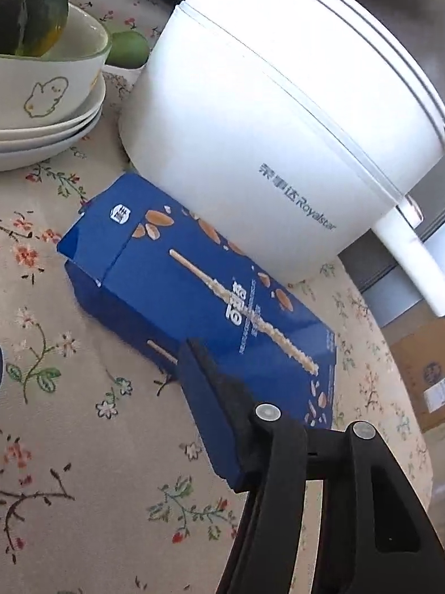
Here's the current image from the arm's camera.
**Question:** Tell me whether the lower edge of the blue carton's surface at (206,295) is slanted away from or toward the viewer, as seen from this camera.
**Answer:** Toward

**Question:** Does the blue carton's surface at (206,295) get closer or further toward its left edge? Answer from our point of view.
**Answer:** Closer

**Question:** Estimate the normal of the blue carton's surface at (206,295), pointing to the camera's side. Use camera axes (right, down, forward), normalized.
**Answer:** (0.65, -0.48, -0.60)

